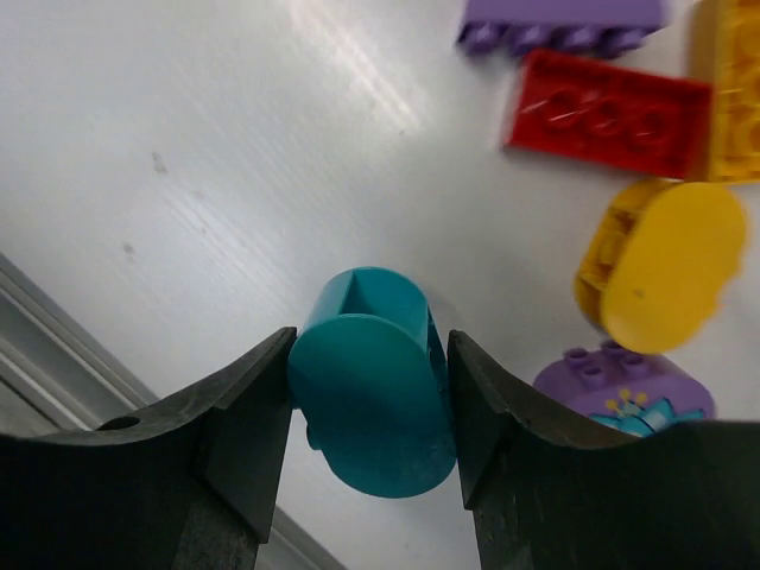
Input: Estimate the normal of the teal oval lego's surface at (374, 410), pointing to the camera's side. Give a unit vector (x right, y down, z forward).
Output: [-0.14, 0.39, -0.91]
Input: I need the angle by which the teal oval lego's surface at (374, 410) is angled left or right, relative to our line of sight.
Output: 11° left
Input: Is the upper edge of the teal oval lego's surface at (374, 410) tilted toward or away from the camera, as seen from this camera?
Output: Toward
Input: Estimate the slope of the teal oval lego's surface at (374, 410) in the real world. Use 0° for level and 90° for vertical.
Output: 9°
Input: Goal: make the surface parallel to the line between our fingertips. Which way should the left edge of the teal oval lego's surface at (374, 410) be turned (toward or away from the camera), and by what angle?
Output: Turn it 7° toward the camera
